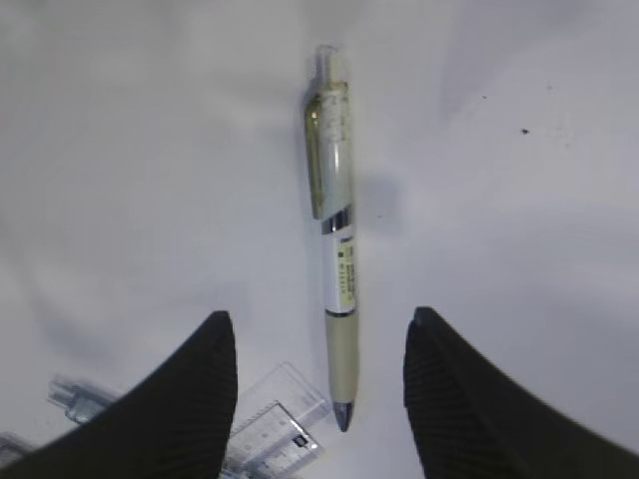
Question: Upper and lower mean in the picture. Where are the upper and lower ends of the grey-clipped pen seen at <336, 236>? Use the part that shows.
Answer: <323, 46> and <349, 431>

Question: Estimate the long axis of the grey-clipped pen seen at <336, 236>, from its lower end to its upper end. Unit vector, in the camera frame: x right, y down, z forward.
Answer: (-0.07, -0.95, -0.30)

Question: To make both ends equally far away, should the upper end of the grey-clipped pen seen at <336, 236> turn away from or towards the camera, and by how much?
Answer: Turn it 20 deg away from the camera.

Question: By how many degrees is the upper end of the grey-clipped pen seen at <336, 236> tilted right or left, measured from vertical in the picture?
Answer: 4 deg left.

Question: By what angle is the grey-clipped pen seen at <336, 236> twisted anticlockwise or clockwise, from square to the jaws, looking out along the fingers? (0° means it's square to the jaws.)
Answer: 4 deg anticlockwise.

